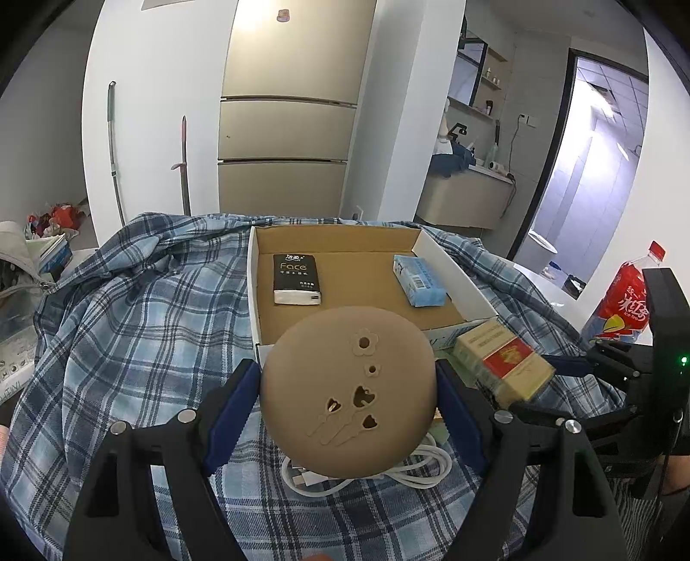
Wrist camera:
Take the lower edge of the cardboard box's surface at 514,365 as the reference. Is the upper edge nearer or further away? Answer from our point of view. Further away
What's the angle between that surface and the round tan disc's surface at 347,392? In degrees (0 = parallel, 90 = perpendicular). 21 degrees
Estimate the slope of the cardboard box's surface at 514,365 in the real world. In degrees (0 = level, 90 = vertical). 12 degrees
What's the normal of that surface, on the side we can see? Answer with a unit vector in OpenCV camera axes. (-0.04, -0.84, -0.54)
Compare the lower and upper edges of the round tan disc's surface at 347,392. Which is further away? The upper edge
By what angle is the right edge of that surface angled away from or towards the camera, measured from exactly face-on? Towards the camera by 3 degrees
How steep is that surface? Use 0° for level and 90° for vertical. 21 degrees
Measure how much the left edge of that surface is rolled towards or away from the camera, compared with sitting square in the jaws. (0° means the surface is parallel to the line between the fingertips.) Away from the camera by 4 degrees
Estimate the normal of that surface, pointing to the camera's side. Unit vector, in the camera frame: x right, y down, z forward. (-0.06, -0.60, -0.80)
